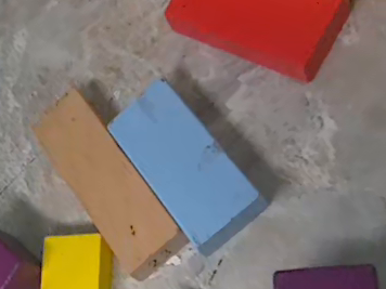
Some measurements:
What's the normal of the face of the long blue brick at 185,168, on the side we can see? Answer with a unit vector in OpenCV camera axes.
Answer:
x=-0.26, y=-0.34, z=-0.90
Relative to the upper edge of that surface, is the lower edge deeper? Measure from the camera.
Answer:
No.
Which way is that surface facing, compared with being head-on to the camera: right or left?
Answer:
Left.
